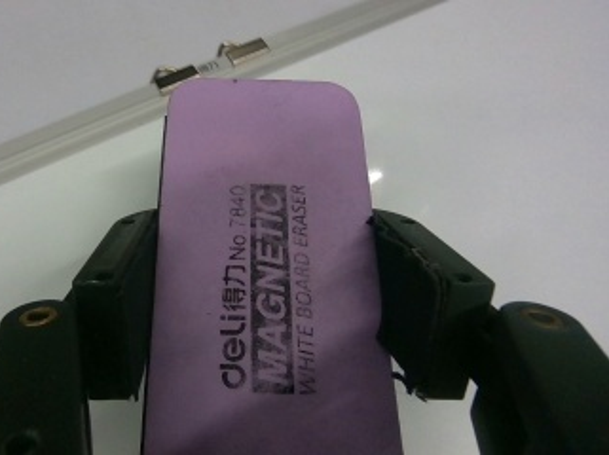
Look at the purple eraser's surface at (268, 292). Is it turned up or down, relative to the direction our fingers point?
Up.
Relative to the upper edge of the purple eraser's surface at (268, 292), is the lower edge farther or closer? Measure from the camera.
Closer.
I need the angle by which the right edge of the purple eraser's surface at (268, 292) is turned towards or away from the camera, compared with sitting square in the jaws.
Away from the camera by 2°.
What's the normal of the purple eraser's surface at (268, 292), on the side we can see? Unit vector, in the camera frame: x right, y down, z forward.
[0.21, -0.37, -0.91]
